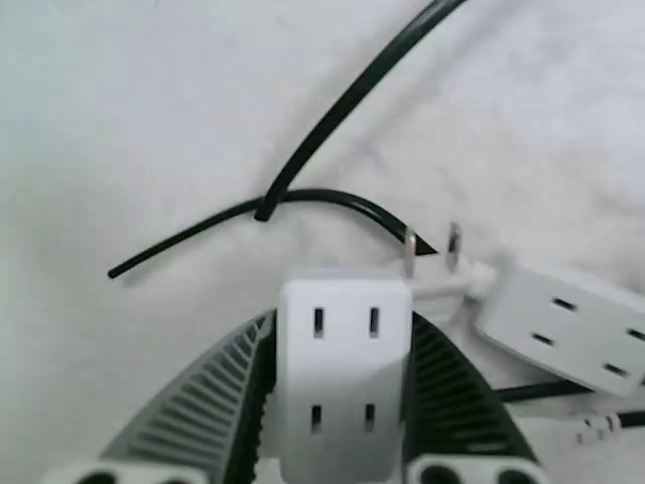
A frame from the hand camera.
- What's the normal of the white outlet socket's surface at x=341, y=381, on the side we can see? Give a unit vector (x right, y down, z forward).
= x=0.01, y=0.13, z=-0.99
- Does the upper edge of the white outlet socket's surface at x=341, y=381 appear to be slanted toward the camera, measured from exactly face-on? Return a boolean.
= True
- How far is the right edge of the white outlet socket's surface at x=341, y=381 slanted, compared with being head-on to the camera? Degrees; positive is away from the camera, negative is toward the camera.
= 3
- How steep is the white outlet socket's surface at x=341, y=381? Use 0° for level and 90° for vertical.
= 14 degrees
